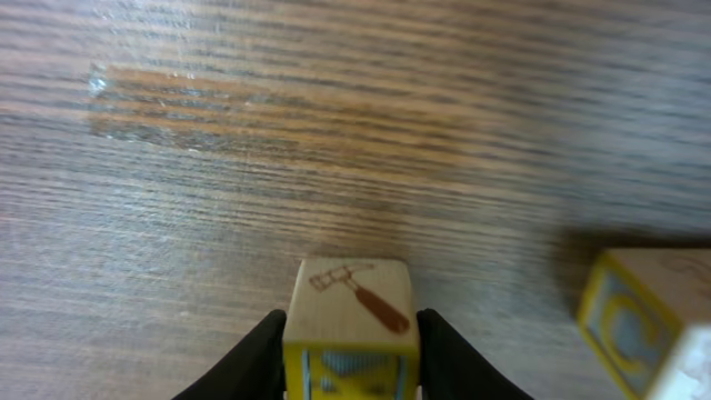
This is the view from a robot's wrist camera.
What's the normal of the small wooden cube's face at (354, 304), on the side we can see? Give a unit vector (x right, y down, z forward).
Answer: (0.02, -0.90, -0.44)
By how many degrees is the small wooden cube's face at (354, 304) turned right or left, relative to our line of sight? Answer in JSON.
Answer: {"direction": "right", "degrees": 2}
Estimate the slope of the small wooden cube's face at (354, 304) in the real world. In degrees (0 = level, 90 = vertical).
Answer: 89°
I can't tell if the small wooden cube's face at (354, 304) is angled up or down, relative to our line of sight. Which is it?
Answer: up
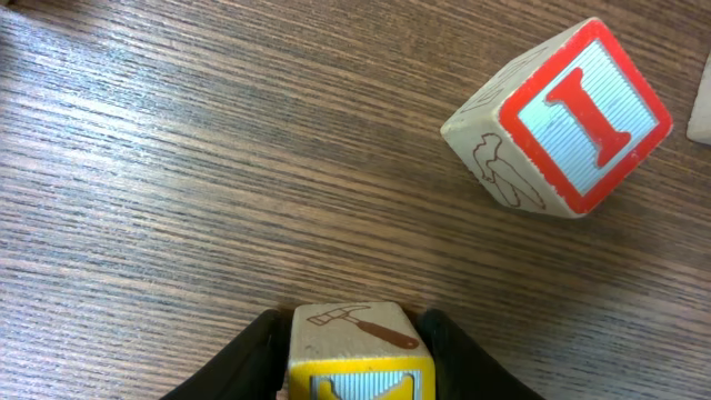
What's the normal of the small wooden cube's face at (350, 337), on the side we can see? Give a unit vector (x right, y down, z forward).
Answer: (0.00, -1.00, -0.09)
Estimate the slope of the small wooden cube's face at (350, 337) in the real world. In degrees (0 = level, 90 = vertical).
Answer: 89°
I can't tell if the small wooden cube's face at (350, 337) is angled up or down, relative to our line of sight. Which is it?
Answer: up
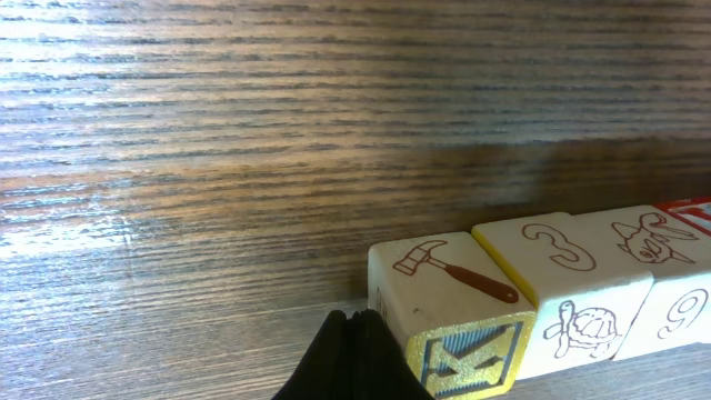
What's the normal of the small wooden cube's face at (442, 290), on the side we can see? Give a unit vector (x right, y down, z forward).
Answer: (0.02, -0.83, -0.56)
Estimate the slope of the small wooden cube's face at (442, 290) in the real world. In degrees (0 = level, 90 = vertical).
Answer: 85°
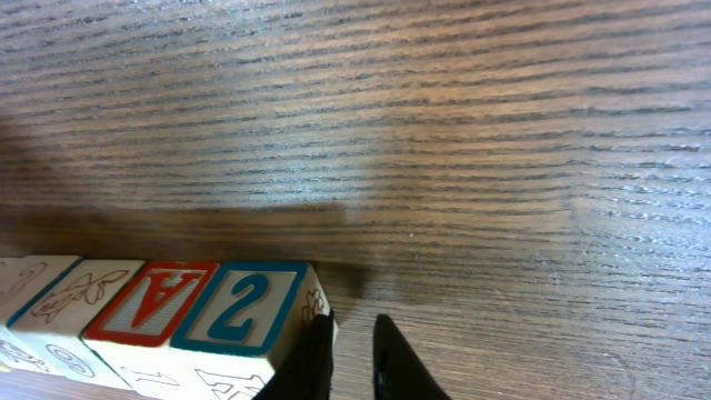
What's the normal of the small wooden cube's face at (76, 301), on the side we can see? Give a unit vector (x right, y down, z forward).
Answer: (-0.22, -0.77, -0.60)
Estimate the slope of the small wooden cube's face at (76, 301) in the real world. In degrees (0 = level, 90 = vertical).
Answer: 87°
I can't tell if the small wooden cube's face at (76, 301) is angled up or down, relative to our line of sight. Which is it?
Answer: up
